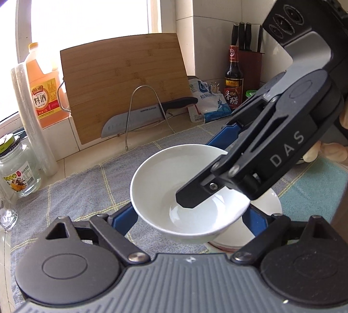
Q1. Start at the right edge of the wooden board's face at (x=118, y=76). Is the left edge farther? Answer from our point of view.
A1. No.

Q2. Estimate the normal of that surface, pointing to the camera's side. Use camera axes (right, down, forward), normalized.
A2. (0.52, 0.14, -0.84)

